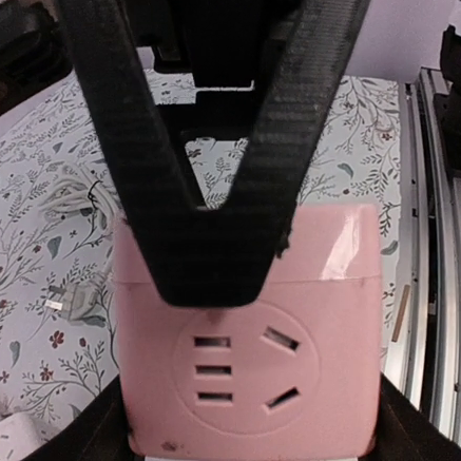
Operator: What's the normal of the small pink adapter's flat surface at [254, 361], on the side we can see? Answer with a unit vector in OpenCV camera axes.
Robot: [-0.08, -0.01, -1.00]
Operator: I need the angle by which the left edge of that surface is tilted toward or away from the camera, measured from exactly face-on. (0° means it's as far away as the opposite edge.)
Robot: Away by 1°.
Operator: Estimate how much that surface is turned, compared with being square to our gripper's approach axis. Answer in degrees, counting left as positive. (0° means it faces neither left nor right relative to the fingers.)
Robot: 2
